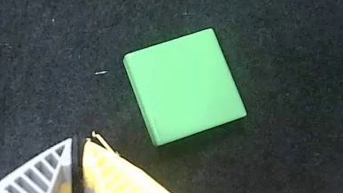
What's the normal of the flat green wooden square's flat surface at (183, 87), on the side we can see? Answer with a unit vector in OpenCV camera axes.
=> x=0.21, y=-0.14, z=-0.97
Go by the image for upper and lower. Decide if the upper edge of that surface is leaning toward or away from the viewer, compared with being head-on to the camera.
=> away
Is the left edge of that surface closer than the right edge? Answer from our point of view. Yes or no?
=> yes
